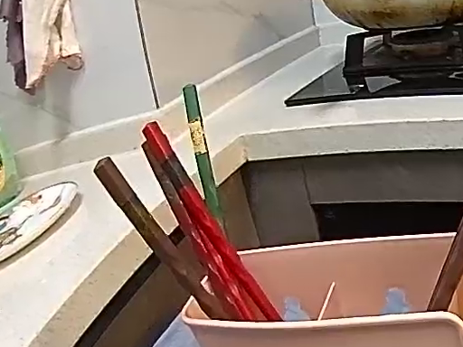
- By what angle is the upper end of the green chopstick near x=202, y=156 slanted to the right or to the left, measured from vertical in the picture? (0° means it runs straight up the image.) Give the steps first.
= Ends: upper x=188, y=84; lower x=219, y=227
Result: 12 degrees to the left.
